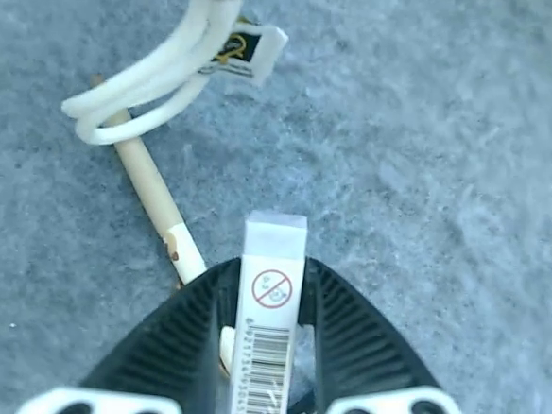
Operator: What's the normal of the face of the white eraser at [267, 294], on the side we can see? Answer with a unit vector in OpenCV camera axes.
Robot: [-0.05, 0.20, -0.98]
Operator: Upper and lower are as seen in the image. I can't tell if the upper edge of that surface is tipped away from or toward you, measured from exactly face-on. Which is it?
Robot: toward
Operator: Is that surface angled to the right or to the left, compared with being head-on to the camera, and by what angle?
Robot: 4° left
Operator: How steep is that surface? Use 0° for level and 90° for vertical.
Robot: 11°
